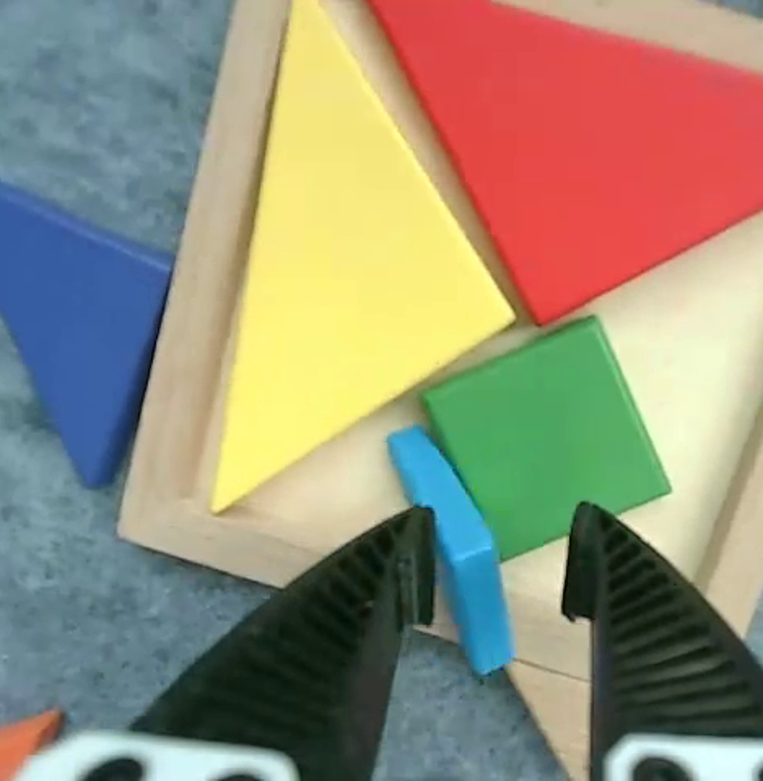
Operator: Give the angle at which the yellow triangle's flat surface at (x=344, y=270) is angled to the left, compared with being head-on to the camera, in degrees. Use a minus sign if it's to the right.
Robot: 16
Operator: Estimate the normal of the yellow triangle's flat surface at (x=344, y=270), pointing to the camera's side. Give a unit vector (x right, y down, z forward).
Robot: (-0.22, 0.14, -0.96)
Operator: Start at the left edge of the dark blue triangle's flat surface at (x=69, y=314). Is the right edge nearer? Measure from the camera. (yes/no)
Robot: Yes.
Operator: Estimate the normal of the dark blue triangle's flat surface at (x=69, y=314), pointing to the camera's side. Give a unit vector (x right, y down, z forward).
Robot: (-0.18, 0.17, -0.97)
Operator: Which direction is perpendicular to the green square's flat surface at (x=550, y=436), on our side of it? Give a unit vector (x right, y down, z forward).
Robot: (-0.19, 0.15, -0.97)
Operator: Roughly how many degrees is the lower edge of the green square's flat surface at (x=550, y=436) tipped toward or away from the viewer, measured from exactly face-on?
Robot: Away by 12 degrees.
